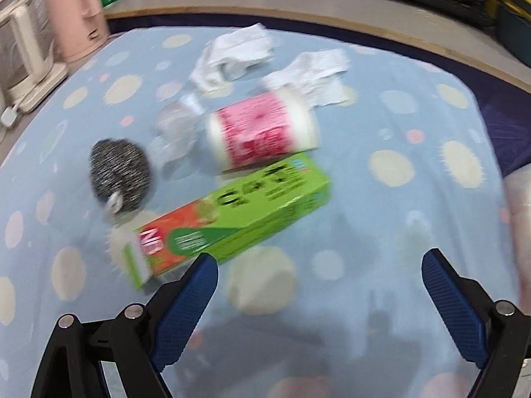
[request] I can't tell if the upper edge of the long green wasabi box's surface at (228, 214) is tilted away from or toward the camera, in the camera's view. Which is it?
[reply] Away
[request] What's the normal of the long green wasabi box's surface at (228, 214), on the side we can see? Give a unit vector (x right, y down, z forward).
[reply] x=-0.02, y=-0.55, z=-0.83
